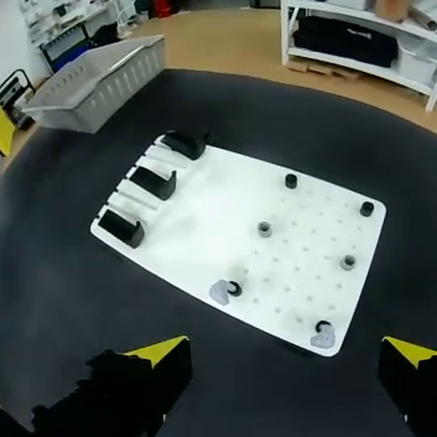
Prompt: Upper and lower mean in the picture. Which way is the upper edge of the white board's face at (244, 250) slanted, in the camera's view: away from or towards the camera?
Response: Away.

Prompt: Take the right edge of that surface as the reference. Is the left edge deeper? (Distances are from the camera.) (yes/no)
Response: Yes.

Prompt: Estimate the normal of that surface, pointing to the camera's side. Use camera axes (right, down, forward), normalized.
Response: [-0.23, -0.50, -0.84]

